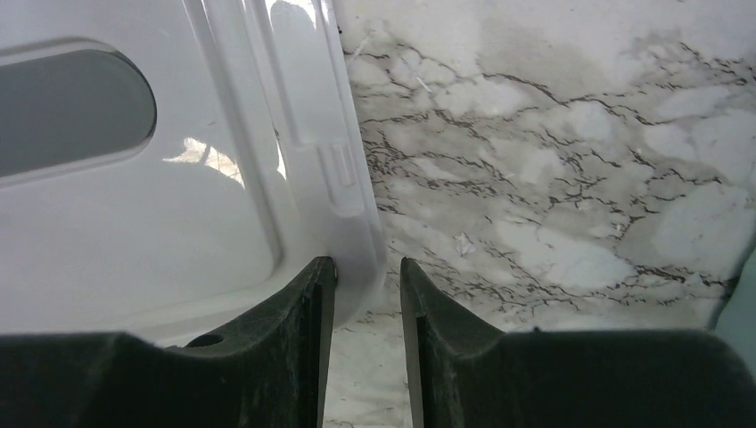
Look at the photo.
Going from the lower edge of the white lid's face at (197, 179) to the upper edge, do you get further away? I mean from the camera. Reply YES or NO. NO
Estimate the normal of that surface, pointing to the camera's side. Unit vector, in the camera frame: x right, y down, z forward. x=0.07, y=0.37, z=-0.92
